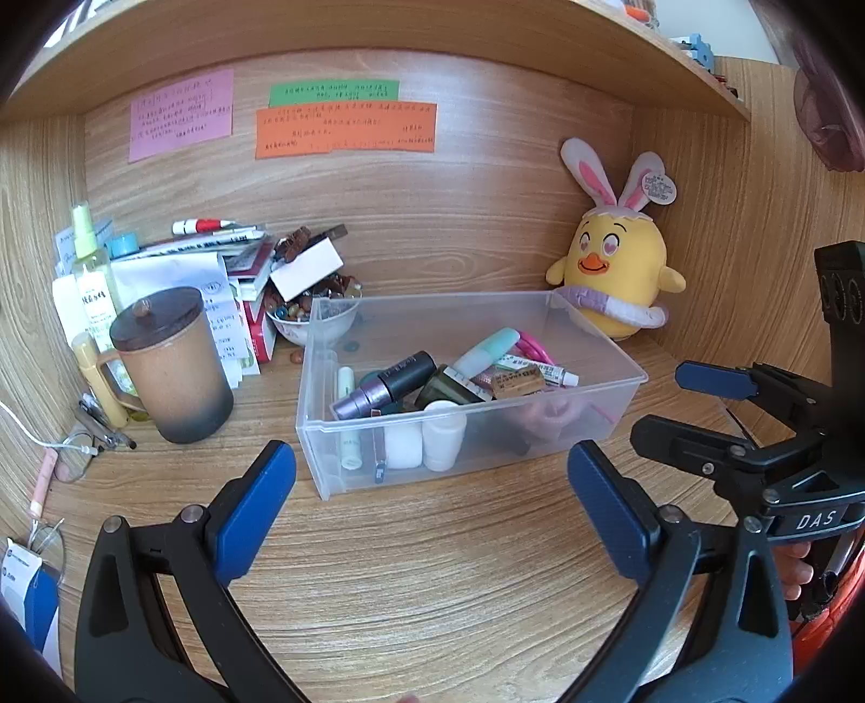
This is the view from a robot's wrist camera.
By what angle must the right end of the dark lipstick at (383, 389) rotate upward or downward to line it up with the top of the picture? Turn it 29 deg down
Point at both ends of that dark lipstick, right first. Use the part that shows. (433, 361) and (334, 416)
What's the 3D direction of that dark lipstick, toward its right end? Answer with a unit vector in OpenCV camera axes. x=0.84, y=-0.46, z=0.28
